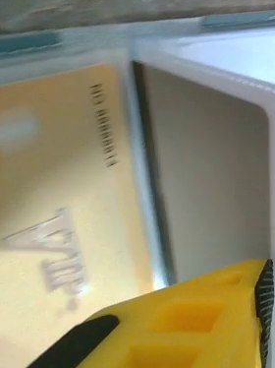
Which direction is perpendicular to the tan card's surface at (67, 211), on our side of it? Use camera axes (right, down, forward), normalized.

x=0.45, y=0.36, z=-0.82

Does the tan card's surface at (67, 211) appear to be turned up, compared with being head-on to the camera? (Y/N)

N

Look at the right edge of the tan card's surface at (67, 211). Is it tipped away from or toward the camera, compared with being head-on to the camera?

away

